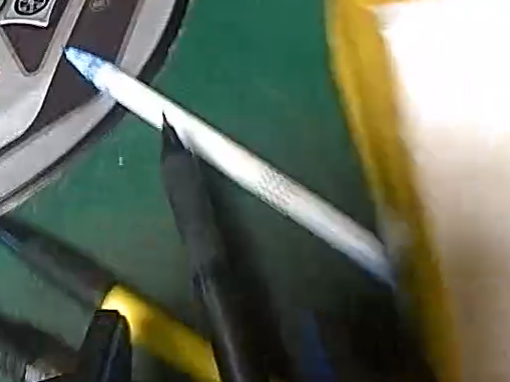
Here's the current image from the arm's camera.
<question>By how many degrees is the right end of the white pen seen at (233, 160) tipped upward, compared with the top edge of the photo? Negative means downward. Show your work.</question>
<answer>Ends: right (399, 272); left (66, 49)
Result: -34</answer>
